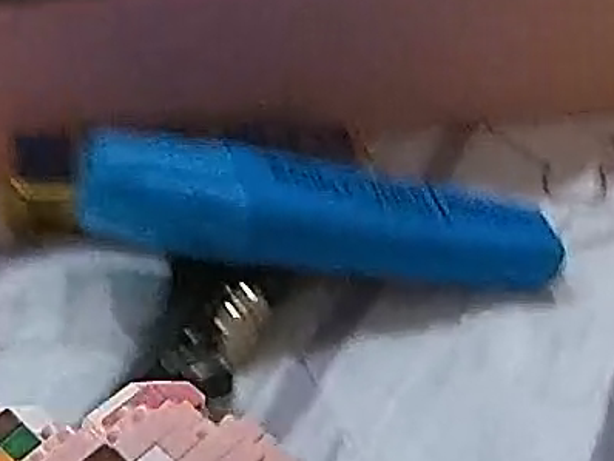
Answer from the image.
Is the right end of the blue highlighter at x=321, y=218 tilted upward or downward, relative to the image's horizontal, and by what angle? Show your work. Ends: right x=563, y=260; left x=77, y=179
Result: Downward by 9°.
